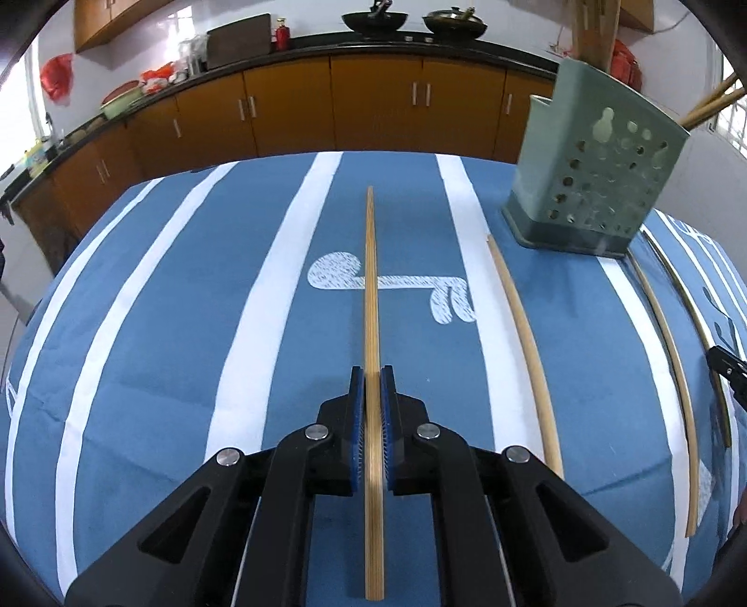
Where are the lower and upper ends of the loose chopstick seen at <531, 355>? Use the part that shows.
<555, 479> and <489, 235>
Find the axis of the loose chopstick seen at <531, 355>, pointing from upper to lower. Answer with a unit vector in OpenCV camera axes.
(-0.02, 0.78, -0.62)
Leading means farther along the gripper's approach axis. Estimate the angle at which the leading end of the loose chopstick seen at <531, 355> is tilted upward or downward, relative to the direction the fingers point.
Up by 36°.
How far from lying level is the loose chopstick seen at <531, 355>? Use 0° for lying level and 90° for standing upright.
1°.
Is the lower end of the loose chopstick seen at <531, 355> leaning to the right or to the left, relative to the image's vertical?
Right.
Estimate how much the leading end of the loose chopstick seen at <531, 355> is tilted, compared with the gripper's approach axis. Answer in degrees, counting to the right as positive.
2
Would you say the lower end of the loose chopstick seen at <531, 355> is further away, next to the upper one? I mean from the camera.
No.
